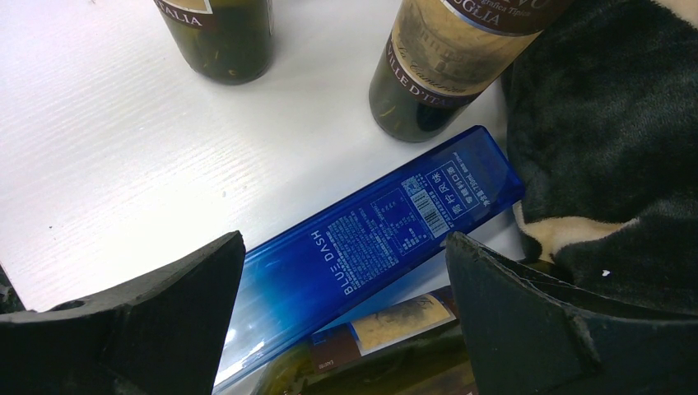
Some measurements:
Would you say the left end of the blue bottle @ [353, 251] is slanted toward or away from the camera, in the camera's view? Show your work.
Ends: left [195, 361]; right [499, 147]
Axis, right to left (right, down, forward): (-0.81, 0.54, -0.21)
Result: Toward the camera
